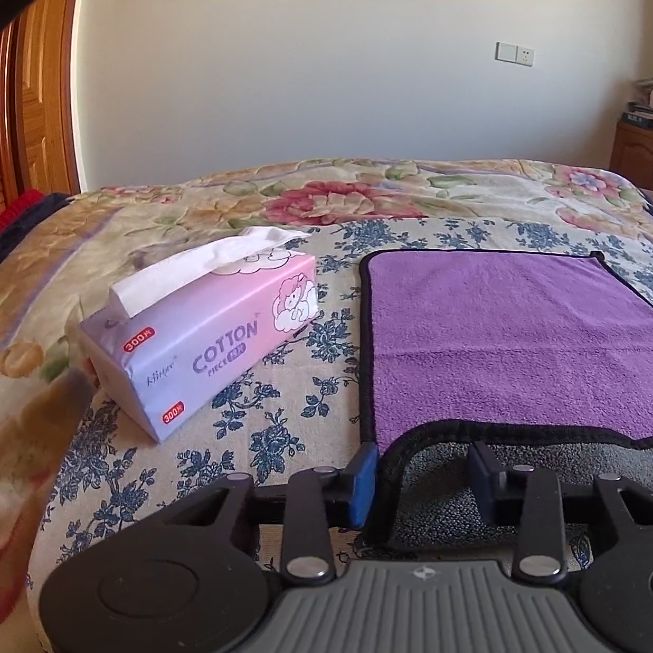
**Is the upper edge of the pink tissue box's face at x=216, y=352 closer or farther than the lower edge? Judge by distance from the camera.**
closer

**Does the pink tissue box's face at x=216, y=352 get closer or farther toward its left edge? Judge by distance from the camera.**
closer

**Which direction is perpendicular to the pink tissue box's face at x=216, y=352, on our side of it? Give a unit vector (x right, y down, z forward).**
[0.78, 0.28, -0.56]

